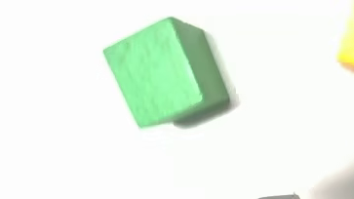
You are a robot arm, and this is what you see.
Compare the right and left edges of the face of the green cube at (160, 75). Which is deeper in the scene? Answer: Left
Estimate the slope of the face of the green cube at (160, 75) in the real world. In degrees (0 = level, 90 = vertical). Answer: 2°
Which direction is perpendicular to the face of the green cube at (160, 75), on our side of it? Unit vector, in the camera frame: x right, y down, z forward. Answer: x=-0.39, y=0.02, z=-0.92
